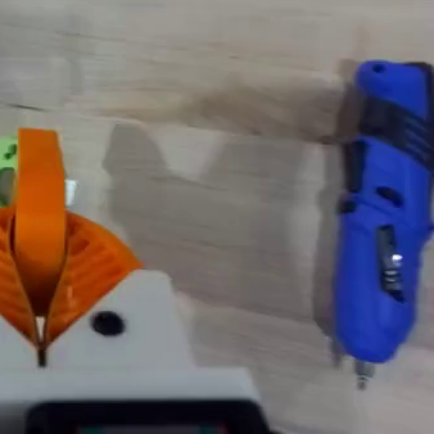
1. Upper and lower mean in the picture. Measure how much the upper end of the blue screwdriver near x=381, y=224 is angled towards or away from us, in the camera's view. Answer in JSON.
{"direction": "towards", "degrees": 2}
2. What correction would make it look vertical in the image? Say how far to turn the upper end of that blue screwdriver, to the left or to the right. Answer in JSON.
{"turn": "left", "degrees": 5}
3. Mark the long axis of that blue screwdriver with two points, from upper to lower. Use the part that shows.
x=396, y=58 and x=366, y=390
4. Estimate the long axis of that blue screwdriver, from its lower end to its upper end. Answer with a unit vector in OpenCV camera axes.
(0.08, -1.00, -0.05)
